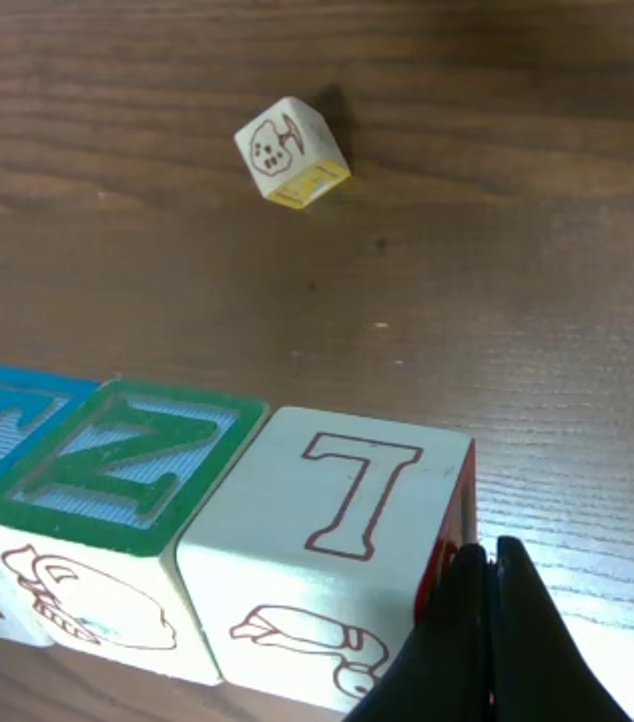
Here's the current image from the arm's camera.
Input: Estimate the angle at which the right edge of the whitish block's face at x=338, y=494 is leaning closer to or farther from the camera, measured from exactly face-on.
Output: Closer by 8°
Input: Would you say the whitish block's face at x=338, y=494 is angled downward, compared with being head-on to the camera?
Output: No
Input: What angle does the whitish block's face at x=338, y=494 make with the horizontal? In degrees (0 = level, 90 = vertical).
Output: 57°
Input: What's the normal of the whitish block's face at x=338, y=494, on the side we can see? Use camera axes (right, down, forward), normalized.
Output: x=-0.11, y=-0.79, z=-0.60
